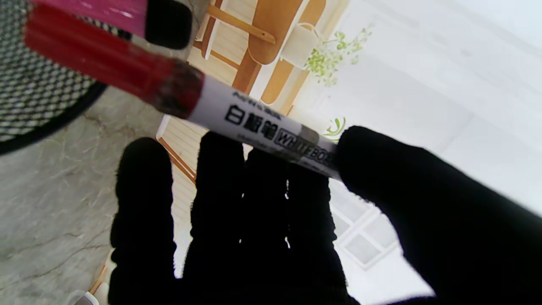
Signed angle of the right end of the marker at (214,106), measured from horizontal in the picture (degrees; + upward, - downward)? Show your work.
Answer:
Ends: right (346,165); left (26,22)
Result: -24
